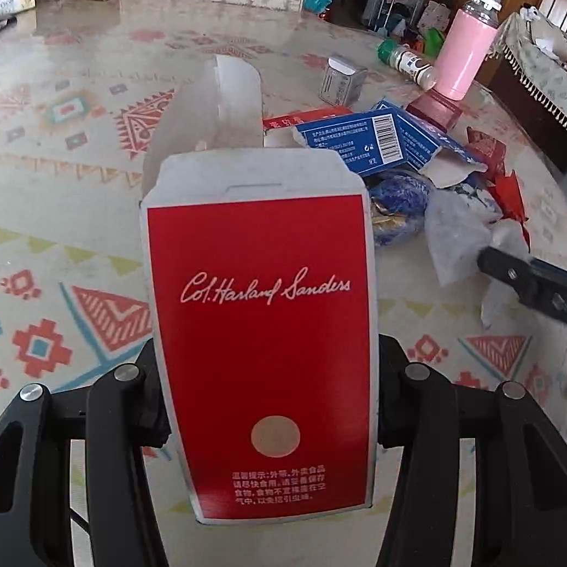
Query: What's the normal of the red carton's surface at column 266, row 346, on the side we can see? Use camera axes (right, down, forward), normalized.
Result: (0.11, 0.03, -0.99)
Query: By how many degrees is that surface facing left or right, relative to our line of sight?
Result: Right by 4 degrees.
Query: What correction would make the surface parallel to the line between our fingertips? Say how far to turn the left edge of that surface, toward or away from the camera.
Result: Turn it away from the camera by 4 degrees.
